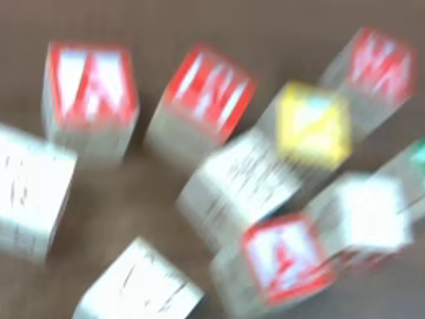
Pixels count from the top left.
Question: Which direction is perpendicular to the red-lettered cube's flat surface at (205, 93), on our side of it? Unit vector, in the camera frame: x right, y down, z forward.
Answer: x=0.34, y=-0.51, z=-0.79

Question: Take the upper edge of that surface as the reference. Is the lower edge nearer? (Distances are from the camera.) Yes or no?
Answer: Yes

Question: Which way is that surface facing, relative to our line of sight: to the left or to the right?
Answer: Right

